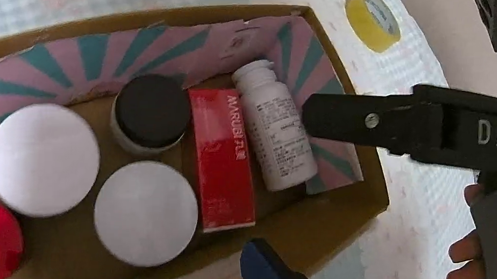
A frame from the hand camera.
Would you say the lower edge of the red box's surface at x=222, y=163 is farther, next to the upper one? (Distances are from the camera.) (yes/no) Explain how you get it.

Normal (right, down, forward): [0.48, -0.23, -0.85]
Result: no

